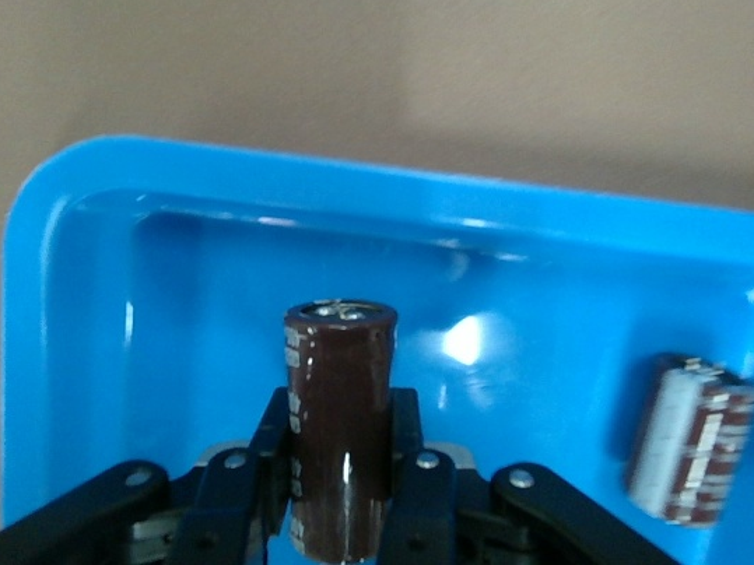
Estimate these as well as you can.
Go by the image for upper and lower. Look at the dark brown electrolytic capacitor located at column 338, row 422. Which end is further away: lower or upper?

The lower end.

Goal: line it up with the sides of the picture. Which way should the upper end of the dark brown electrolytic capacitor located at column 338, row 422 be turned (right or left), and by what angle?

Turn it right by 2°.

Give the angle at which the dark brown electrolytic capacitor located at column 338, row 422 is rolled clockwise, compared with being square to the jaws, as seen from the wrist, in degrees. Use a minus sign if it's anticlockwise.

0

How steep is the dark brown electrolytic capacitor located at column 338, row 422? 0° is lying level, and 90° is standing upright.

4°.

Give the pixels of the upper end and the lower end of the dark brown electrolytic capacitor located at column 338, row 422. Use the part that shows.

column 335, row 299 and column 342, row 562

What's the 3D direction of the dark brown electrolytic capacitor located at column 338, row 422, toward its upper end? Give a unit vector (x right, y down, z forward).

x=-0.02, y=-0.99, z=-0.17

